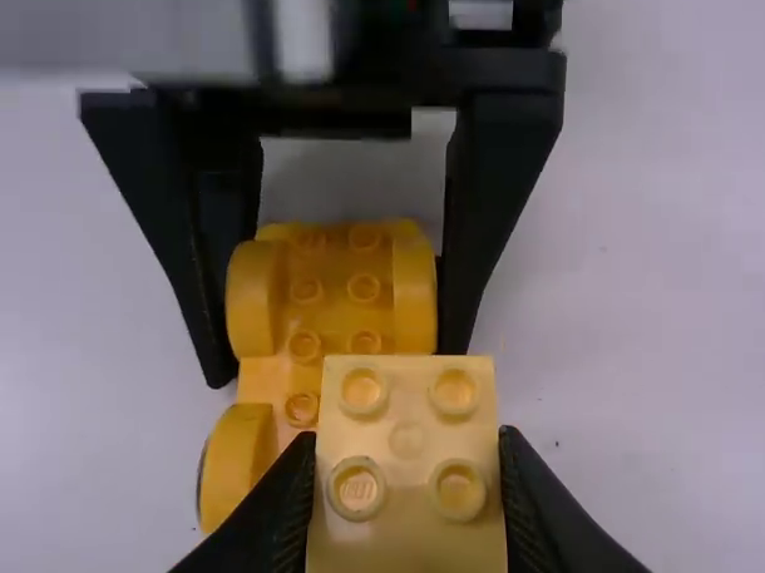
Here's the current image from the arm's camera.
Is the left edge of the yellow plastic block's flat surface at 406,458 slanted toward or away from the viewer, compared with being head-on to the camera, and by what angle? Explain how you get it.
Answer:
Normal (right, down, forward): [-0.05, -0.43, -0.90]
Result: 0 deg.
